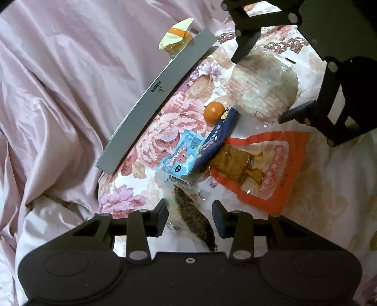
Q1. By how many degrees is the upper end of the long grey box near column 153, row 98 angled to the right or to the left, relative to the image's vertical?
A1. To the right by 38 deg.

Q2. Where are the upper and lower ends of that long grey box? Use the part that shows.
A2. column 212, row 32 and column 103, row 171

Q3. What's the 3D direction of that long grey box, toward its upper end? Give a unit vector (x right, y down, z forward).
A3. x=0.60, y=-0.80, z=-0.04

